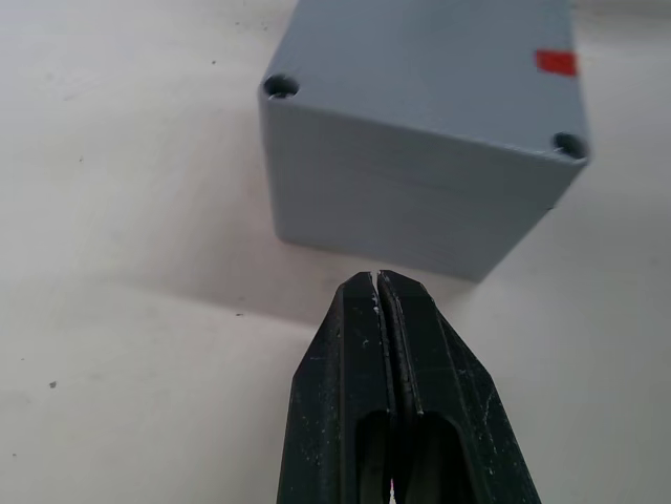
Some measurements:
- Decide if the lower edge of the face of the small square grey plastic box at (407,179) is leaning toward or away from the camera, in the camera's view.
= away from the camera
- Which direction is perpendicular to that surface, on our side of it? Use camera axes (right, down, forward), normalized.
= x=-0.19, y=0.84, z=-0.50
